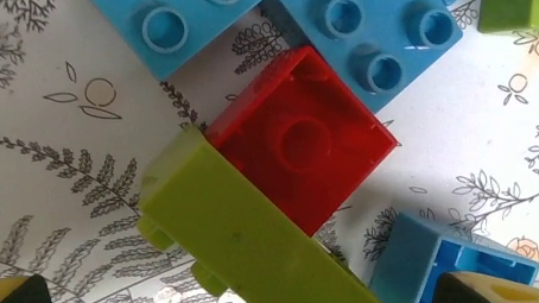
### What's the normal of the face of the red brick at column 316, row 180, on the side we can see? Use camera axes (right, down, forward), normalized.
(0.20, 0.11, -0.97)

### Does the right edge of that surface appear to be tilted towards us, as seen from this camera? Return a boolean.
false

